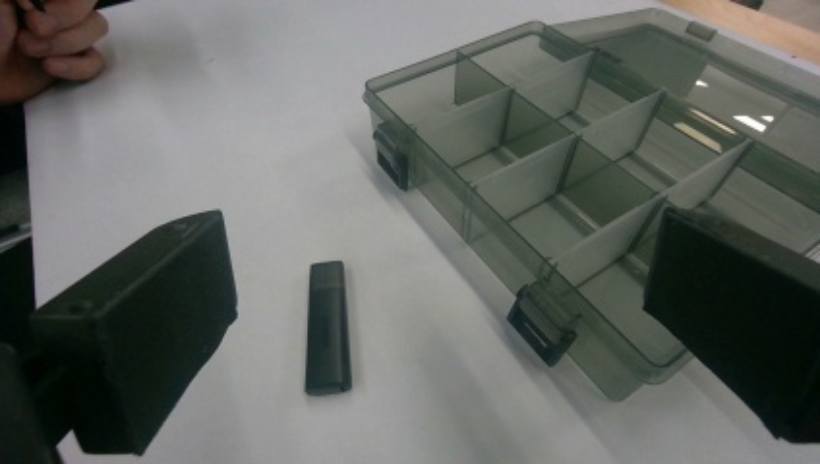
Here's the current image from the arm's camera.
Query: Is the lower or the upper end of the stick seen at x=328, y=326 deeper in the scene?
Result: Upper.
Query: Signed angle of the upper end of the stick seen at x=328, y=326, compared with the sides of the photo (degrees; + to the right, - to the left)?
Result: -2
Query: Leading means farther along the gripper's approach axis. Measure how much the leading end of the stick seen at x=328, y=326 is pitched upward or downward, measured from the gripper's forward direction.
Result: 32 deg up.
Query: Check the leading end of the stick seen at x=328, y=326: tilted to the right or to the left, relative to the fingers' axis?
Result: Left.
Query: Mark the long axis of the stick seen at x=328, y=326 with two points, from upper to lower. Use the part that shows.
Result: x=326, y=261 and x=330, y=394
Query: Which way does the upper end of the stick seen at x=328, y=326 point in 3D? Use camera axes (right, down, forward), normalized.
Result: (-0.15, -0.76, 0.63)
